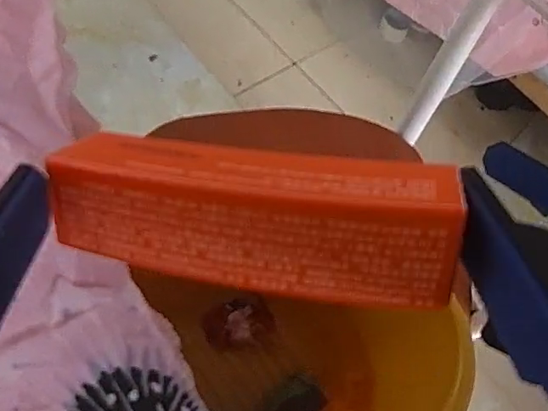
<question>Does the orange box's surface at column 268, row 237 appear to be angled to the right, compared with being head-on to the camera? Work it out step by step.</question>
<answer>Normal (right, down, forward): [-0.20, 0.40, -0.90]
Result: no</answer>
